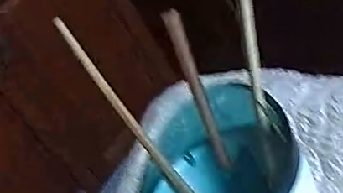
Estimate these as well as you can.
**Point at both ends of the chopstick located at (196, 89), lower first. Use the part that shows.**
(226, 169) and (169, 9)

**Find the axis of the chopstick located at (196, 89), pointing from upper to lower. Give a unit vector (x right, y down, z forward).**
[0.35, 0.93, 0.12]

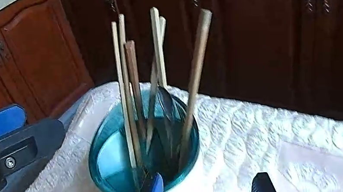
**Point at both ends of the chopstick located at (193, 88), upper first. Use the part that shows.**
(206, 9) and (181, 168)

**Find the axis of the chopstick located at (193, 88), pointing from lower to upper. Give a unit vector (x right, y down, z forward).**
[0.11, -0.91, -0.41]

